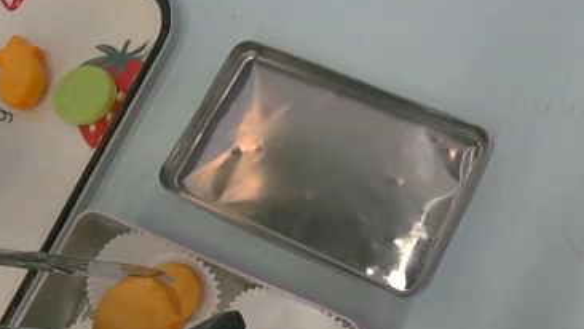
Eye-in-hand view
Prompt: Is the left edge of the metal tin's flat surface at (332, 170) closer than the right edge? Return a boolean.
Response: false

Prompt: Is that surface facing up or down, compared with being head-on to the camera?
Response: up

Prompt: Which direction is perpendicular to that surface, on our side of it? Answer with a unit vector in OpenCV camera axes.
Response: (-0.33, -0.39, -0.86)

